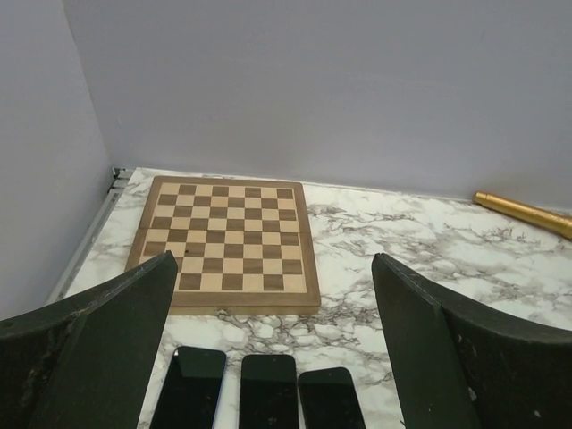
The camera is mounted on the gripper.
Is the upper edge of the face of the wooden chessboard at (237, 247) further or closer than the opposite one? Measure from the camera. Further
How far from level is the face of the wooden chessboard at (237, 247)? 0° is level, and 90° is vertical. 3°
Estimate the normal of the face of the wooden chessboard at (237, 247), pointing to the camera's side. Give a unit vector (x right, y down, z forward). (0.11, -0.72, -0.69)
